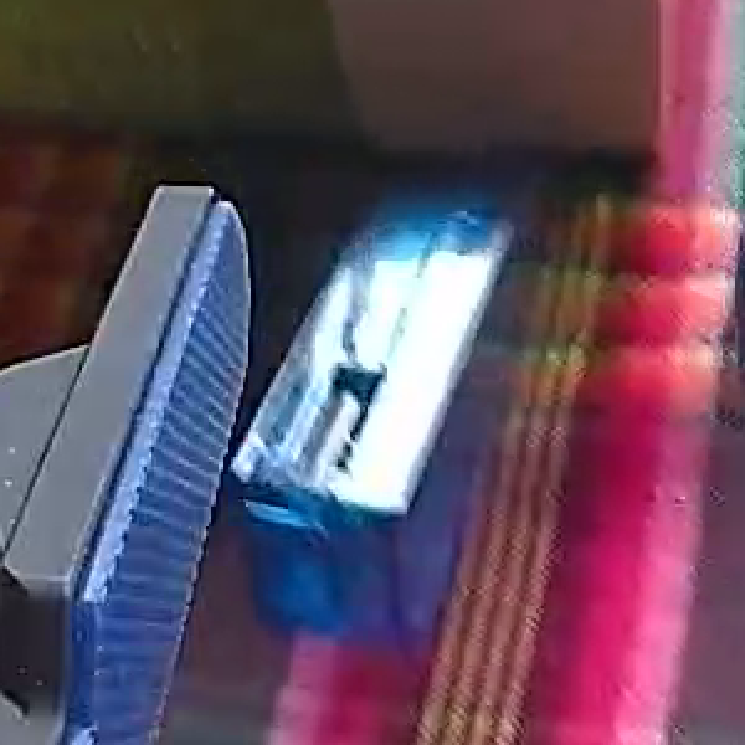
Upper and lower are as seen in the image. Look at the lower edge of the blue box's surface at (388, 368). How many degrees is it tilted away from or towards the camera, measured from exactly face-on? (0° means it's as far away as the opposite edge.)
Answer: 44 degrees towards.
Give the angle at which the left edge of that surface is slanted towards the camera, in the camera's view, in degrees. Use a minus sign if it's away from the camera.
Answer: -5
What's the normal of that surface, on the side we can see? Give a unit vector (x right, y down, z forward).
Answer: [-0.07, -0.69, -0.72]
